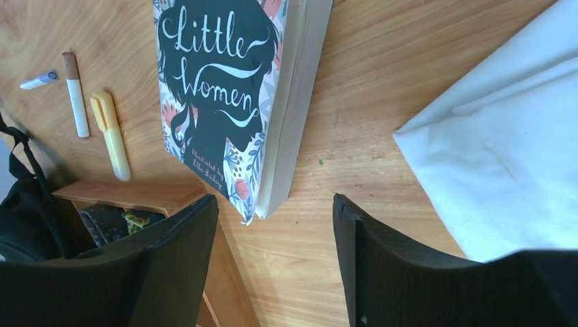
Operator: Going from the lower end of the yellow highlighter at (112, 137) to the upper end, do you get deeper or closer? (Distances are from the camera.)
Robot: Closer
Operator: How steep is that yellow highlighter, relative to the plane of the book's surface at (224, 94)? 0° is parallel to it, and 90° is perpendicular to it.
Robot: 3°
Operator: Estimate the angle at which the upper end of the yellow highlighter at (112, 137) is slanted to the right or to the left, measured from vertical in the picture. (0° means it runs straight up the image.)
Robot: Left by 16°
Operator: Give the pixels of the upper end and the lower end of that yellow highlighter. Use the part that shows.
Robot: (99, 92) and (125, 180)
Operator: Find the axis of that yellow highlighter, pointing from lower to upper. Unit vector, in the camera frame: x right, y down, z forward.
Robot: [0.08, -0.82, -0.56]
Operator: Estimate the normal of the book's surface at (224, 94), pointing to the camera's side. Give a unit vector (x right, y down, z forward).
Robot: [-0.65, 0.34, -0.68]
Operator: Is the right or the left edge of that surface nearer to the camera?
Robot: Right
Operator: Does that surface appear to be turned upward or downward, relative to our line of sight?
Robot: Down
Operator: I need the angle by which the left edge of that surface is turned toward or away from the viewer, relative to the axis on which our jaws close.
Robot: Away by 41°
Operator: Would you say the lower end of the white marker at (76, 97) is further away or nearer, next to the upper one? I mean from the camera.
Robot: Further away
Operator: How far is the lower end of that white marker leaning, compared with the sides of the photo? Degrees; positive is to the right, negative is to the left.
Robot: 11
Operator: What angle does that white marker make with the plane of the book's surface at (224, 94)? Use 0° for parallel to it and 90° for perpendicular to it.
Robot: 1°
